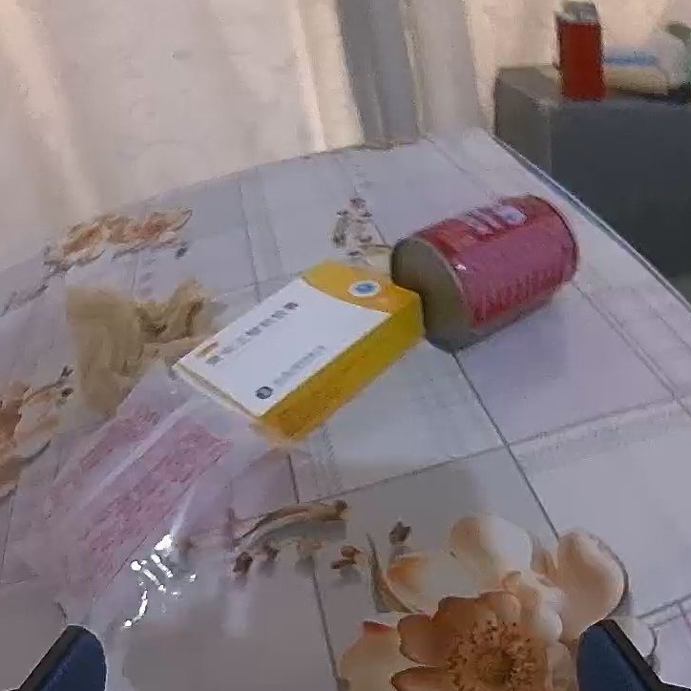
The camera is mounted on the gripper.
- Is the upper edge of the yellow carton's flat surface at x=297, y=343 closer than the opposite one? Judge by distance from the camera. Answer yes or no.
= no
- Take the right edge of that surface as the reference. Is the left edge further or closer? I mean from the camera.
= further
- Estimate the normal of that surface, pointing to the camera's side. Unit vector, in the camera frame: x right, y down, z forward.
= x=-0.14, y=-0.77, z=-0.62
